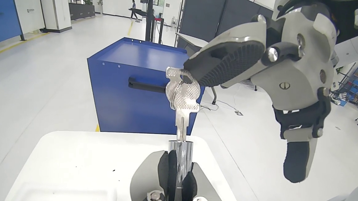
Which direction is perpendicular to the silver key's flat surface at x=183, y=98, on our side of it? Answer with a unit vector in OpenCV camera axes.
x=0.12, y=-0.23, z=-0.97

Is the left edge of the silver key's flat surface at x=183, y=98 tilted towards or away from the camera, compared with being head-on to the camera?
towards

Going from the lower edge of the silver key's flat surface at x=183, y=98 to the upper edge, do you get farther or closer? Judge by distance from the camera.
farther

